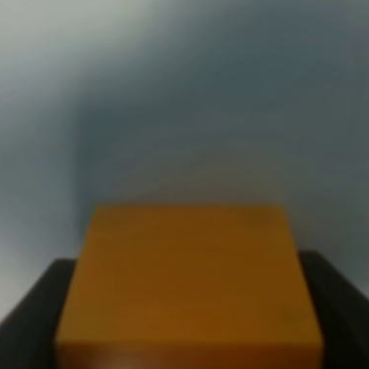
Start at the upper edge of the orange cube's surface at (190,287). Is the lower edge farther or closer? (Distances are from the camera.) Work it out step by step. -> Normal (right, down, forward): (-0.01, -0.81, -0.59)
Result: Closer
